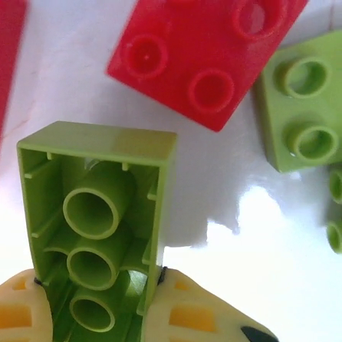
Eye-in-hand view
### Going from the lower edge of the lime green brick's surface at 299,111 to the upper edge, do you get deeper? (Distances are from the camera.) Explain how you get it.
Normal (right, down, forward): x=-0.02, y=0.36, z=-0.93
Result: nope

